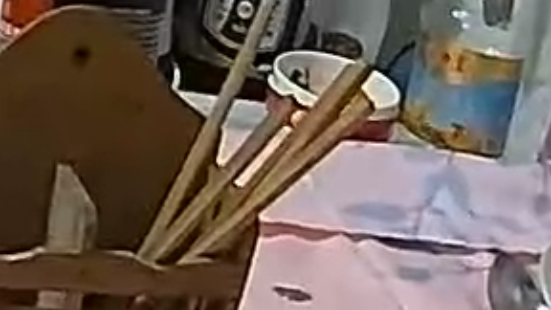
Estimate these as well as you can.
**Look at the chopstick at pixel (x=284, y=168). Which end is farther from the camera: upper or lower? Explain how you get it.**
Ends: upper (x=376, y=73); lower (x=188, y=261)
Axis, lower to upper (right, down, forward): (0.66, -0.64, -0.39)
Result: the lower end

